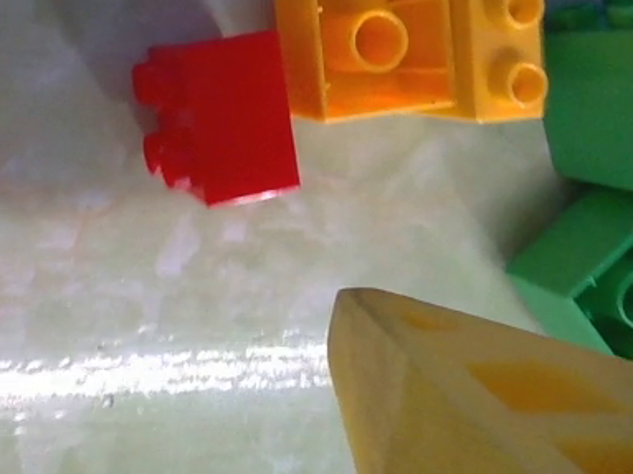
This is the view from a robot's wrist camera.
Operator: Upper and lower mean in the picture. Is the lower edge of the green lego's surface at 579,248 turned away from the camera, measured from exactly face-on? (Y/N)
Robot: N
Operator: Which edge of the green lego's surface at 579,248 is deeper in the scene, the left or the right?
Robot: left
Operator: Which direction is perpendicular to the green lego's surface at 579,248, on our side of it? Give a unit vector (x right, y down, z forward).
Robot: (-0.56, -0.69, -0.46)
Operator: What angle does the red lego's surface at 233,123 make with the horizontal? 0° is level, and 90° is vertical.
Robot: 1°
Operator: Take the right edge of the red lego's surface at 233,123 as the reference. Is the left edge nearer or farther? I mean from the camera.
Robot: nearer
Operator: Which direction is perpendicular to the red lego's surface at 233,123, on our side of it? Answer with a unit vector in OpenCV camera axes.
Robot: (0.42, 0.25, -0.87)
